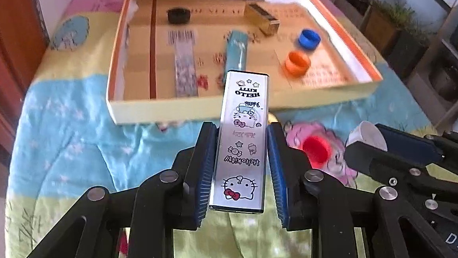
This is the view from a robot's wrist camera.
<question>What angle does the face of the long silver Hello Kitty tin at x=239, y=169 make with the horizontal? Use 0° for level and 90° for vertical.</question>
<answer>15°</answer>
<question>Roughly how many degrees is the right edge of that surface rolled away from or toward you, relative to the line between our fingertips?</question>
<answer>2° away from me</answer>
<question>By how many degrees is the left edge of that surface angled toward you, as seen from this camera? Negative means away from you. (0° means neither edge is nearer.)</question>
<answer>3</answer>
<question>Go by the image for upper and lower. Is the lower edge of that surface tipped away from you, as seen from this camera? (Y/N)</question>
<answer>N</answer>
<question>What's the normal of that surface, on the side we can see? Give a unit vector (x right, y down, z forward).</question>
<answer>(0.01, -0.34, -0.94)</answer>
